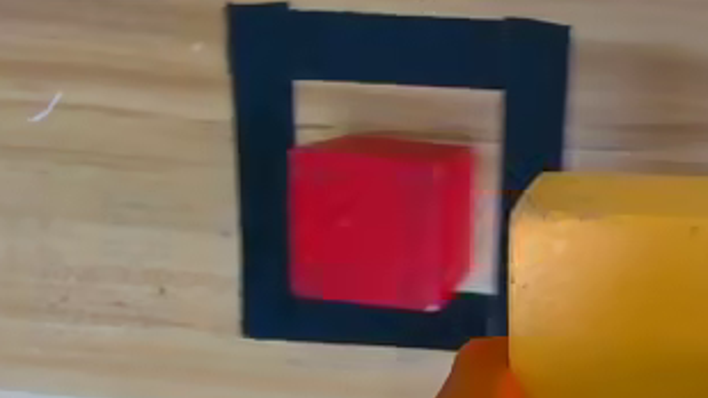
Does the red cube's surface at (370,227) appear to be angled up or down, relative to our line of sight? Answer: Down.
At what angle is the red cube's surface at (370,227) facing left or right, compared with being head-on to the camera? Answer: Left by 24 degrees.
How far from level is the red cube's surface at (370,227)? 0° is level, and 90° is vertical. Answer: 5 degrees.
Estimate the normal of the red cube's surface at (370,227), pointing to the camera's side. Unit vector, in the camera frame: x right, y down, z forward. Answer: [-0.41, 0.16, -0.90]
